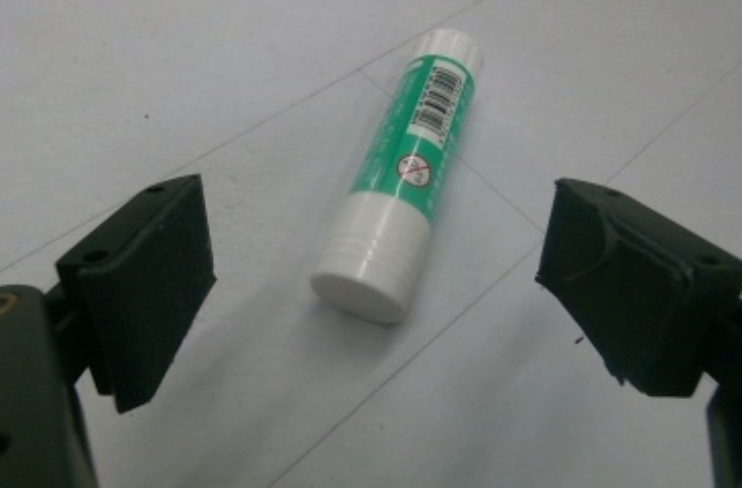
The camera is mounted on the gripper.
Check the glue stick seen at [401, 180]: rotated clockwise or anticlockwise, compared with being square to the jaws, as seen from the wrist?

Clockwise

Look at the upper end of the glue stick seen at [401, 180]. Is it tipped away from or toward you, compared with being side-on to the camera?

Away from me

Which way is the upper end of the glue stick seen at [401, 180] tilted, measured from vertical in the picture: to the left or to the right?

To the right

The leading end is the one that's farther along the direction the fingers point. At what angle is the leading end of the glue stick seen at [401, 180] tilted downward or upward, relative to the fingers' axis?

Upward by 48°

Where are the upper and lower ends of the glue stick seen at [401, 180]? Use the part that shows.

[453, 31] and [354, 315]

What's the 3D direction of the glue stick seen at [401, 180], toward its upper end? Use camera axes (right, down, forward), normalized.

(0.31, -0.86, 0.41)

